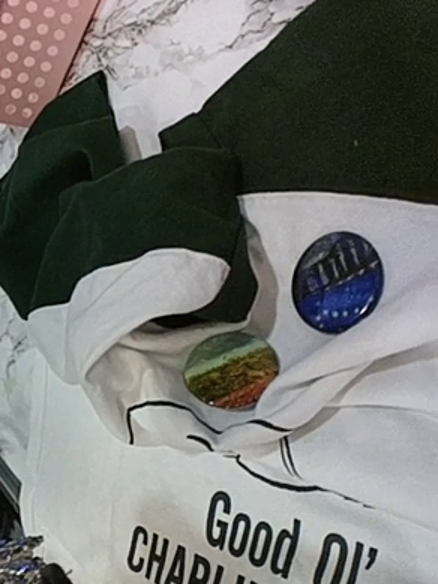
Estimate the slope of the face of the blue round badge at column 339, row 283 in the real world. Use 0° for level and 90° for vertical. 11°
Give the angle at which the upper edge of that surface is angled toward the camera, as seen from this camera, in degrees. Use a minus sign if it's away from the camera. -19
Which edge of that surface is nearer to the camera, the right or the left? right
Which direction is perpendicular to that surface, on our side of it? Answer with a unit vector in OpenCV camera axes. (-0.60, -0.28, -0.75)
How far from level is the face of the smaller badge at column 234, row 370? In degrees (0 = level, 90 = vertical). 50°
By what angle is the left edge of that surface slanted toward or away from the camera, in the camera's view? 0°
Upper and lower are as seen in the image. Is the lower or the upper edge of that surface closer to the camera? lower
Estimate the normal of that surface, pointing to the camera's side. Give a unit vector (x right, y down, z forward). (-0.05, -0.69, -0.72)
